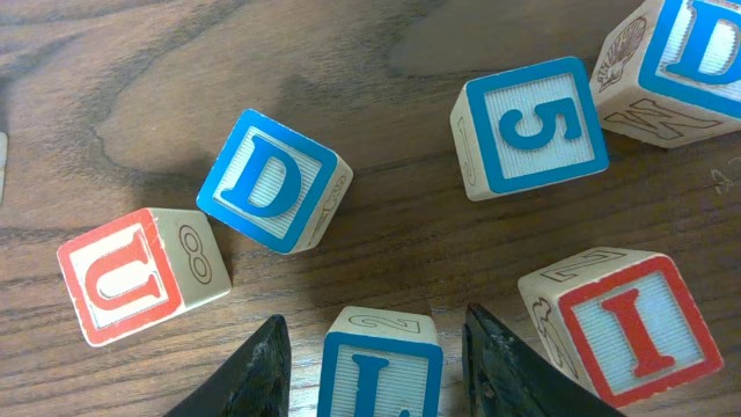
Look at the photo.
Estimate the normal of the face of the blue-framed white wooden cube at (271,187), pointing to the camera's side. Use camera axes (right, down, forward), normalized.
x=-0.08, y=-0.05, z=-1.00
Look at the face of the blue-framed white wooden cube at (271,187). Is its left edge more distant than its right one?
Yes
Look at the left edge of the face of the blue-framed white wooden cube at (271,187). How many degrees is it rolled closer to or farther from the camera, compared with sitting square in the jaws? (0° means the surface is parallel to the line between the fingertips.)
5° farther
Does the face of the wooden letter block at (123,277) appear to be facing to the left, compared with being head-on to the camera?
Yes
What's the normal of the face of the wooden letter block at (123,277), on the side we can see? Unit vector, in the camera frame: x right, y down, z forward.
x=-0.07, y=-0.05, z=-1.00
